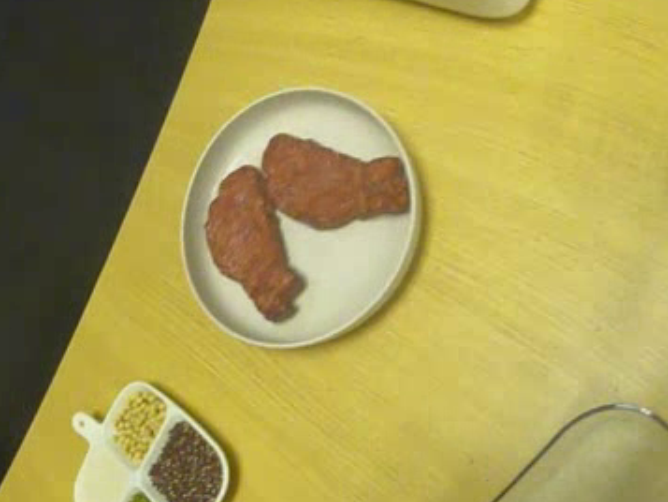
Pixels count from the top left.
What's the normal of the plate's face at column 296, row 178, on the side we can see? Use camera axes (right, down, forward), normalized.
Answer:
(-0.50, -0.24, -0.83)
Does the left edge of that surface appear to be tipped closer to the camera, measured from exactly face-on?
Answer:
No
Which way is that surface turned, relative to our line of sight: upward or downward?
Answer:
Upward
